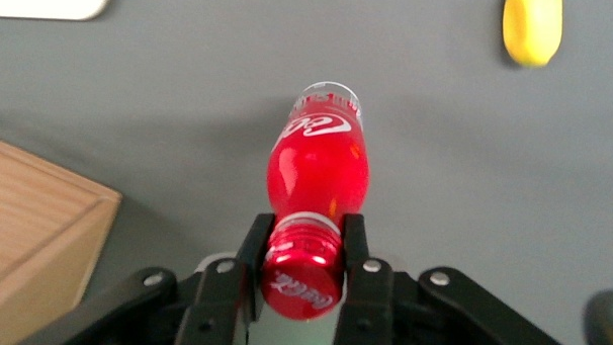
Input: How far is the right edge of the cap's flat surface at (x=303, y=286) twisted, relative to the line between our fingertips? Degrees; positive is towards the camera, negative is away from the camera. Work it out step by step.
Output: Normal (right, down, forward): (-0.12, 0.56, -0.82)
Line between the fingertips: (1.00, -0.01, -0.07)
Result: 4
